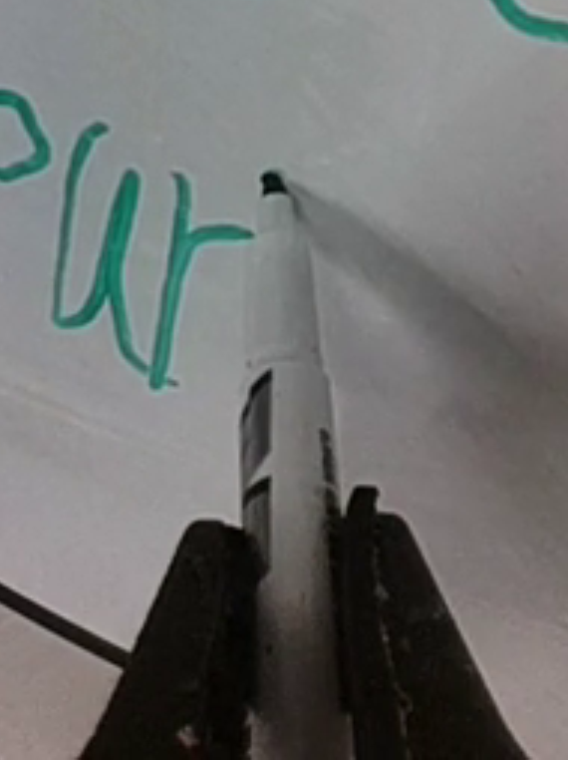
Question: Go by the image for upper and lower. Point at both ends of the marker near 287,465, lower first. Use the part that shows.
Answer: 299,759 and 276,171

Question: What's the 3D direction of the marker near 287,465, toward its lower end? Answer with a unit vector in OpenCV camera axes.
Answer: x=0.03, y=0.74, z=-0.68

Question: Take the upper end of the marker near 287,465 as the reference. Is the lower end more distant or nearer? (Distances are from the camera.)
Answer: Nearer.

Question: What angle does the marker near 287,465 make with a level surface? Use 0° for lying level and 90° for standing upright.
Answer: 24°.

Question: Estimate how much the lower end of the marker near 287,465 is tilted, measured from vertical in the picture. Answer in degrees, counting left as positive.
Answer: -2

